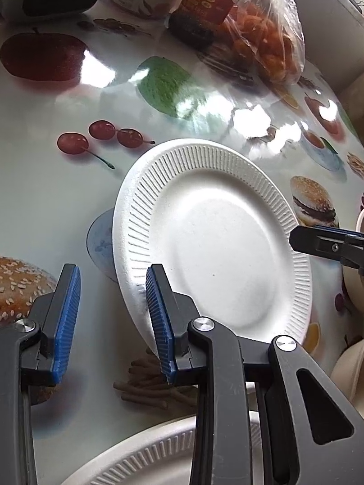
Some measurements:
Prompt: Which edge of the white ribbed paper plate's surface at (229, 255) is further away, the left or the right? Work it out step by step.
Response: Normal (right, down, forward): [0.54, -0.29, -0.79]
Result: the right edge

